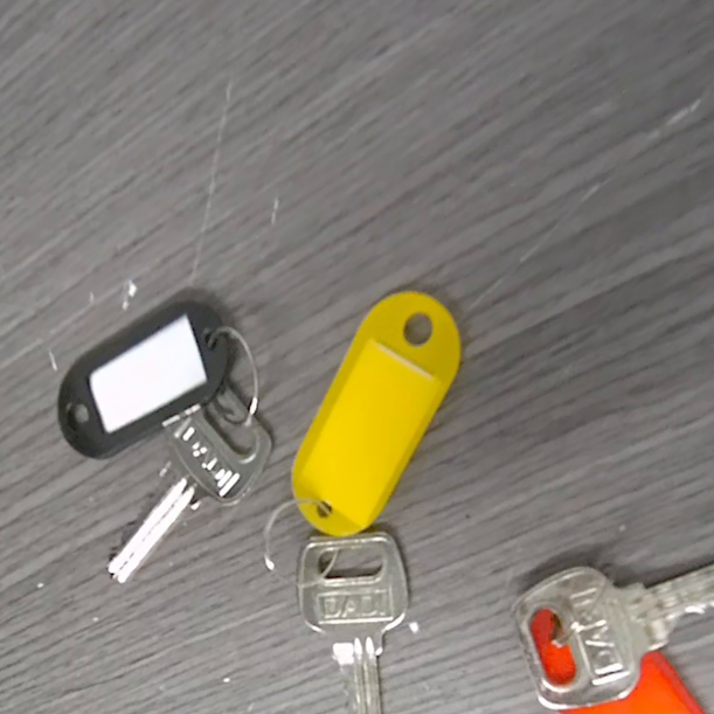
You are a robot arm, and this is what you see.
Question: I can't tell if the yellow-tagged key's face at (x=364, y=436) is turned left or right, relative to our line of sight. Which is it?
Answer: left

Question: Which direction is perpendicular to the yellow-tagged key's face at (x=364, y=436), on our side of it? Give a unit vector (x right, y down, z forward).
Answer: x=-0.35, y=-0.11, z=-0.93

